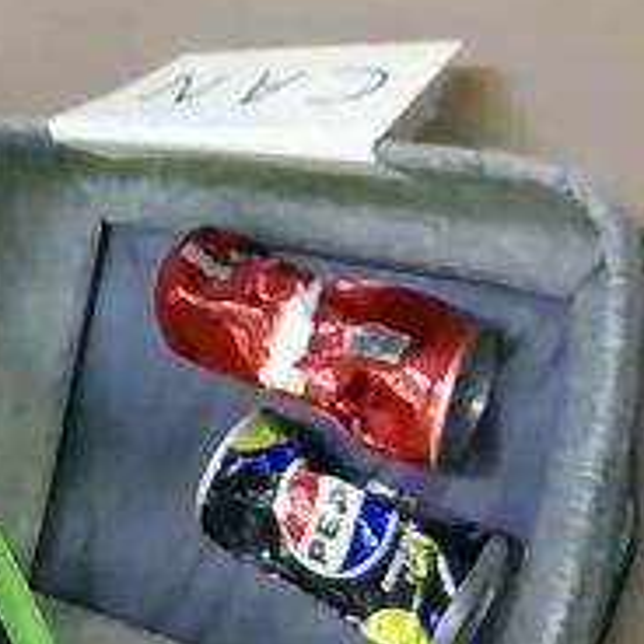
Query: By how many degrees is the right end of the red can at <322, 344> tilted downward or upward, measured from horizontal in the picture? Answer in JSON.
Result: {"direction": "down", "degrees": 22}
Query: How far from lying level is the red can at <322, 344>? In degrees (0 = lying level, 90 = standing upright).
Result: 3°
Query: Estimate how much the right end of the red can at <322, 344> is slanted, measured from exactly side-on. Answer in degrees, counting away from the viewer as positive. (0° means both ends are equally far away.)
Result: -26
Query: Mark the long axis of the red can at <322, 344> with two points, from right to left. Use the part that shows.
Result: <484, 411> and <157, 279>
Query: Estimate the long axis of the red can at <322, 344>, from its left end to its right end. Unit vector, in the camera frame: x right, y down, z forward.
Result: [0.85, 0.31, -0.43]
